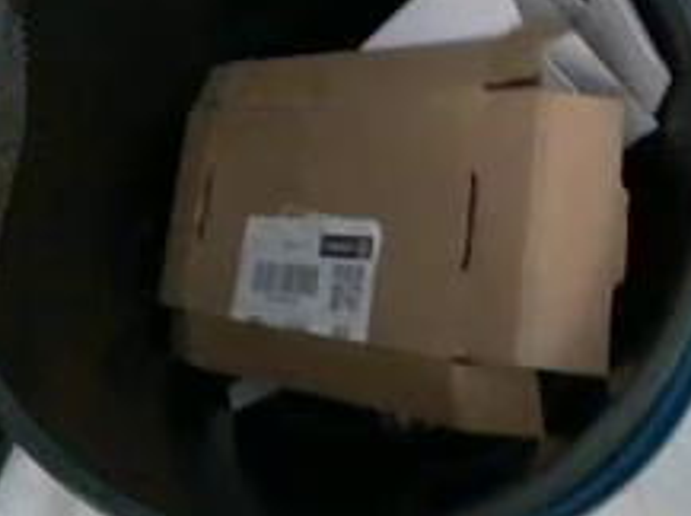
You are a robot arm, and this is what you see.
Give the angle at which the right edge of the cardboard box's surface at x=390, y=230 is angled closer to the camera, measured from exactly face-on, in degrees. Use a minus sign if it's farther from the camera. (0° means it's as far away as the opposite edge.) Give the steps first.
Normal (right, down, forward): (-0.74, -0.08, -0.67)
Result: 46
